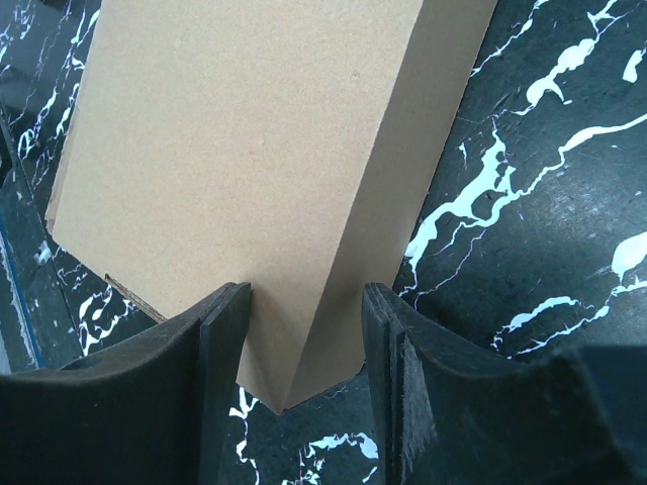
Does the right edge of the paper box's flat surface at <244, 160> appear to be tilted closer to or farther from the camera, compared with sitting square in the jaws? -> Closer to the camera
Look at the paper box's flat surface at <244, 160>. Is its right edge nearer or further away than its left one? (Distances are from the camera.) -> Nearer
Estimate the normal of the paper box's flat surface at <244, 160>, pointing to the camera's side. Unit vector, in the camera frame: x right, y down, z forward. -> x=-0.51, y=-0.04, z=-0.86
